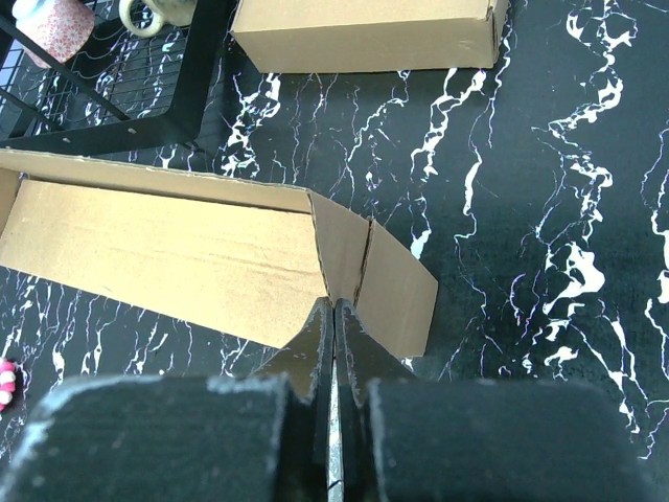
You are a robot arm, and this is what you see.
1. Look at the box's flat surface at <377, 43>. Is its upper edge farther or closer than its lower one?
Closer.
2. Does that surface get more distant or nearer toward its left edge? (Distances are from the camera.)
More distant.
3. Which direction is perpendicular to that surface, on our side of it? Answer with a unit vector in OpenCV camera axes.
x=-0.26, y=0.94, z=-0.21
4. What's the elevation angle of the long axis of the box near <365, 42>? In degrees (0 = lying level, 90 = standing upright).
2°.
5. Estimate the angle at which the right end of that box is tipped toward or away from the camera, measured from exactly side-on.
Toward by 23°.
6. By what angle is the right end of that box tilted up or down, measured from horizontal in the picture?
Up by 1°.
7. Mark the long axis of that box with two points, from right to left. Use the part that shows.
<502, 41> and <233, 44>
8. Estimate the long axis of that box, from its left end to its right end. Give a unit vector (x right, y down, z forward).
x=0.91, y=0.18, z=-0.39
